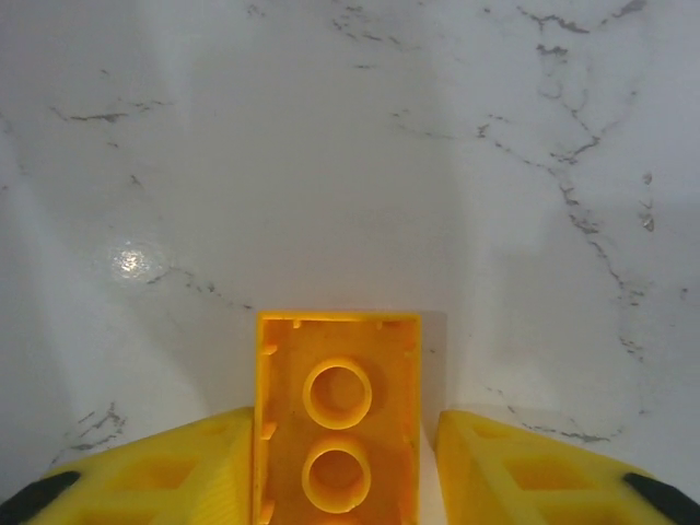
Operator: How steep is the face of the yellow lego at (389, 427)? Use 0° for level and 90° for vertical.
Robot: 2 degrees
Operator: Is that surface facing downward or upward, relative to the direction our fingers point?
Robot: up
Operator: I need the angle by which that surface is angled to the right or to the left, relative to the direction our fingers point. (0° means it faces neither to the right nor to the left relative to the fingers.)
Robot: right by 1 degree
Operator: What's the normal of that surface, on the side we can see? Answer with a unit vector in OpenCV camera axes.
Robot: (0.00, -0.01, -1.00)
